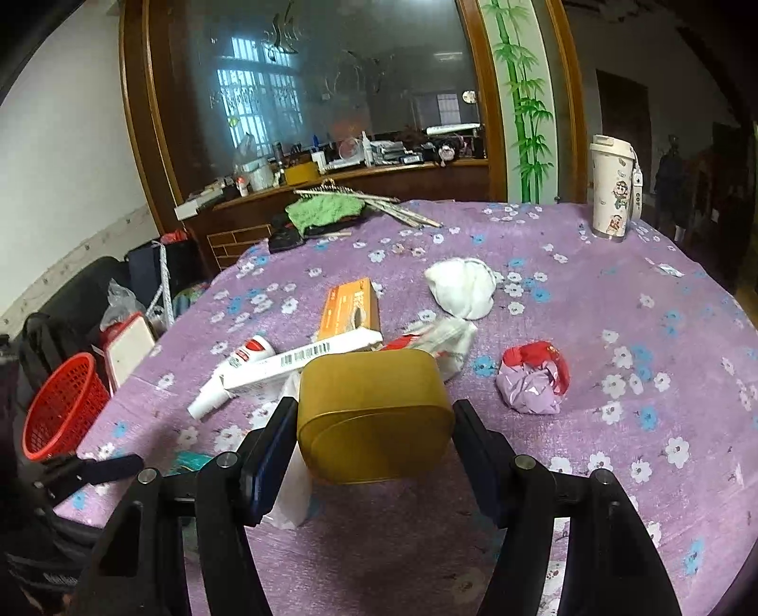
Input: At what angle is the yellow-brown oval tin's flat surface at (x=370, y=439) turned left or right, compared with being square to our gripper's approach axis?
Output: right by 8 deg
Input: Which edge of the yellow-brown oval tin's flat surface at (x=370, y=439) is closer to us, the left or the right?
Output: left
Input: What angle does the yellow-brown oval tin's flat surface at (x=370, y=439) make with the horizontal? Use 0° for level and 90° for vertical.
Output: 82 deg
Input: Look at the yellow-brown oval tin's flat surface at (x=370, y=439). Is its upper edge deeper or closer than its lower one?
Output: closer
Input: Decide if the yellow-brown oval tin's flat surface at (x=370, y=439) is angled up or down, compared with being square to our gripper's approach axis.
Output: down
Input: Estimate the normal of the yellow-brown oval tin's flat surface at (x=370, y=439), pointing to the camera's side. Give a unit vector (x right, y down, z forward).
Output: [0.15, 0.41, -0.90]
